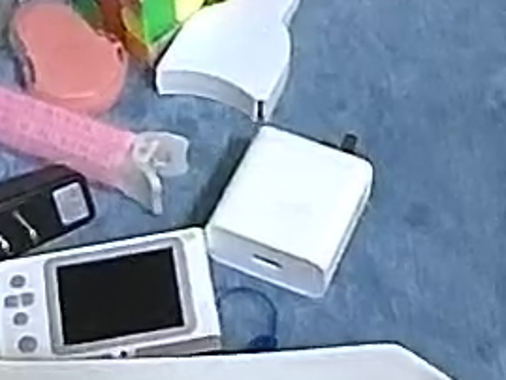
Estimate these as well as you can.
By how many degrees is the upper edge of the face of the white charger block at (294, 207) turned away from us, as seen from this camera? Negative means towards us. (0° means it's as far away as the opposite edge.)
28

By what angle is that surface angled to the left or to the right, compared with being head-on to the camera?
4° right

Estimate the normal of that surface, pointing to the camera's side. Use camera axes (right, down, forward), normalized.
x=0.04, y=-0.48, z=-0.88

